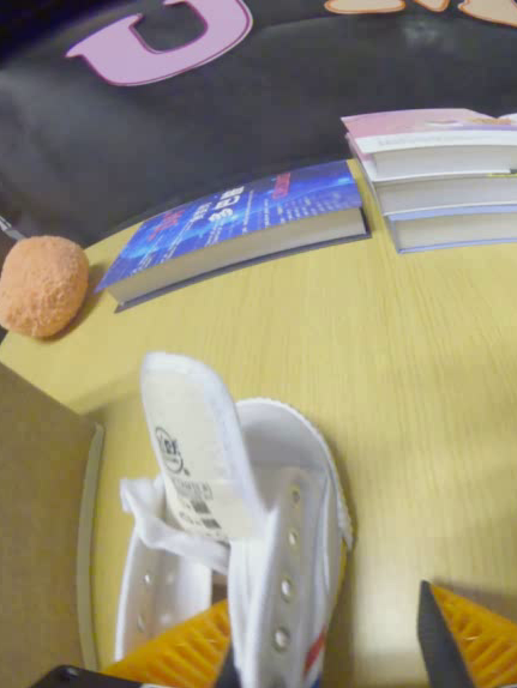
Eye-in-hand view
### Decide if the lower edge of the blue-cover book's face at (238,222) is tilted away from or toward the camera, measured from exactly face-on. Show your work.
Normal (right, down, forward): x=-0.39, y=-0.65, z=-0.65
Result: Toward.

